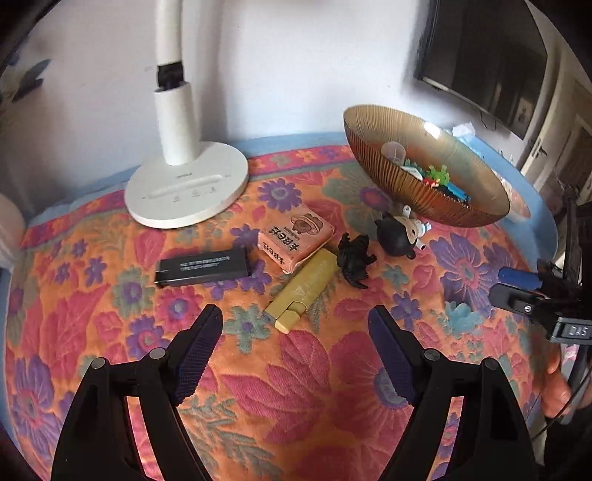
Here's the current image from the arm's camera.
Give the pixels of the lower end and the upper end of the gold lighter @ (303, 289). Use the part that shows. (272, 324) and (332, 253)
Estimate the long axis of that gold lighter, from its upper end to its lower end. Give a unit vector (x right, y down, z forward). x=-0.58, y=0.57, z=-0.58
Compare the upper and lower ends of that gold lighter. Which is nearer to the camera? The lower end
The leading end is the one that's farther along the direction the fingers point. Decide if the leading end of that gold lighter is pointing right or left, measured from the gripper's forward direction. Right
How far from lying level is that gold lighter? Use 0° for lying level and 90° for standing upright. 1°
